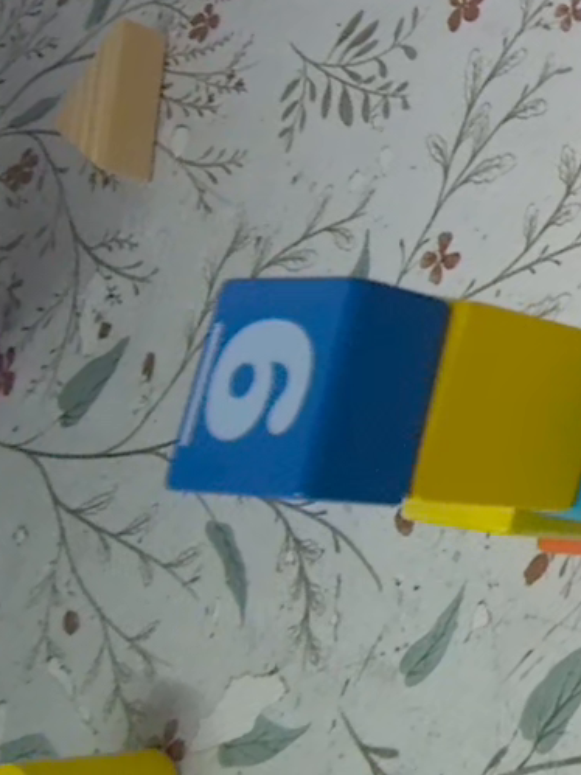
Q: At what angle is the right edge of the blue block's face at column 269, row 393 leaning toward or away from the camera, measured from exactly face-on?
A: Toward the camera by 57 degrees
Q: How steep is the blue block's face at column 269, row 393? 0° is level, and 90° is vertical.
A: 2 degrees
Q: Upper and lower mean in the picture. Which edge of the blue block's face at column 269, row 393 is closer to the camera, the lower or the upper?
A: The lower edge
